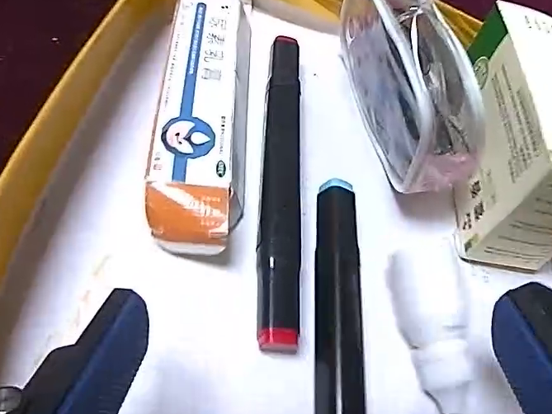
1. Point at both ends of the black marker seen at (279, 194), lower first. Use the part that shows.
(276, 352) and (285, 36)
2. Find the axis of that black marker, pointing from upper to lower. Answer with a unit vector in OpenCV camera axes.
(-0.03, 0.85, -0.52)
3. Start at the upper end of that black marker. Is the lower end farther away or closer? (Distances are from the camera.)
closer
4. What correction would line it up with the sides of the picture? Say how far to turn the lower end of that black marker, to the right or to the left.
turn it to the right by 2 degrees
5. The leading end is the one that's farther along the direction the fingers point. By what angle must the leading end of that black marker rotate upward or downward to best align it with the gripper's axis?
turn it downward by 38 degrees
